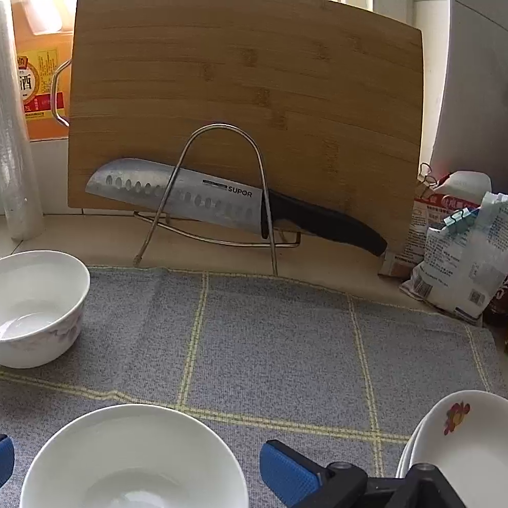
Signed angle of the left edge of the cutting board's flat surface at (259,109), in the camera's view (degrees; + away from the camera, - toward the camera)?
-4
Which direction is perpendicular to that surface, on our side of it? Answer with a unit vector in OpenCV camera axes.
x=0.04, y=0.21, z=-0.98
